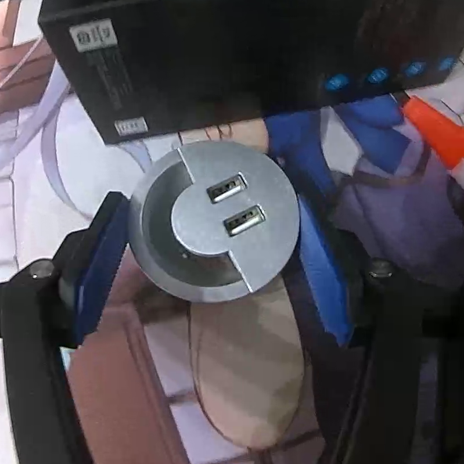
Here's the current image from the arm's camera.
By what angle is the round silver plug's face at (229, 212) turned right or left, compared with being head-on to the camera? 1° left.
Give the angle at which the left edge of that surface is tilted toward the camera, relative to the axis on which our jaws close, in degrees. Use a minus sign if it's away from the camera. -5
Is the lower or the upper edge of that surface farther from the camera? Upper.
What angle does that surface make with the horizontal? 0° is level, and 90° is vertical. 4°.
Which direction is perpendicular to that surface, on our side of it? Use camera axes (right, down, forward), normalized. (-0.01, -0.20, -0.98)
